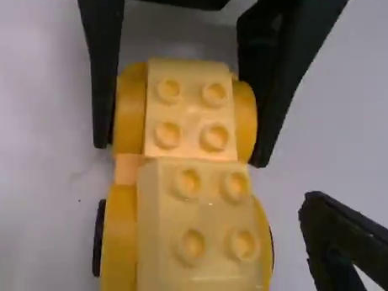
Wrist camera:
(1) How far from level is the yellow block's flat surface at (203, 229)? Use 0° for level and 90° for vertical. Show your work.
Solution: Normal (right, down, forward): (0.22, -0.31, -0.93)
Up: (0.24, -0.28, -0.93)
Result: 2 degrees
